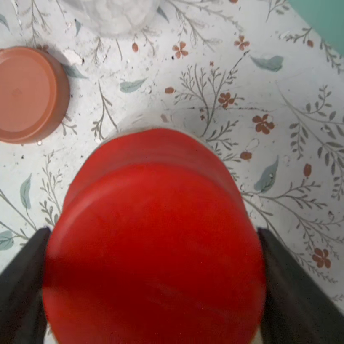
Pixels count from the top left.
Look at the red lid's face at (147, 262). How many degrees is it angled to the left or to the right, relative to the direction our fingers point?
left by 2 degrees
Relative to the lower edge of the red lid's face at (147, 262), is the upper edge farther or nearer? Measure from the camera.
nearer
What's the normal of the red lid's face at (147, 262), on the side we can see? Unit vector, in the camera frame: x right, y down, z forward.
[0.03, 0.21, -0.98]
